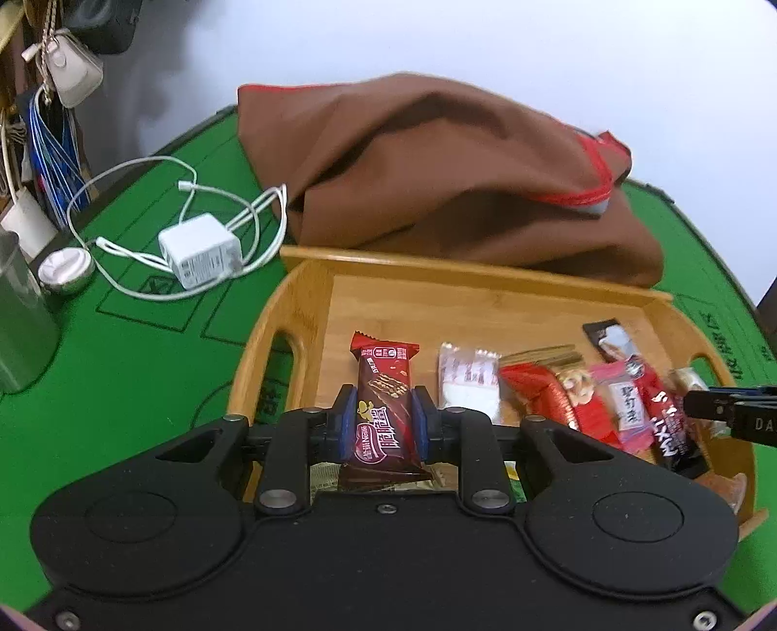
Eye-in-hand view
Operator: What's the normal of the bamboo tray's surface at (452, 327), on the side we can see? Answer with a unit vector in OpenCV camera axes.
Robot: (0.12, -0.68, -0.73)
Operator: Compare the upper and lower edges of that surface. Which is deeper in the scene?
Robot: the upper edge
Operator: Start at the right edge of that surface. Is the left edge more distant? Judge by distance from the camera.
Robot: no
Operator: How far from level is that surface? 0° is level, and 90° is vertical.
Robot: 0 degrees
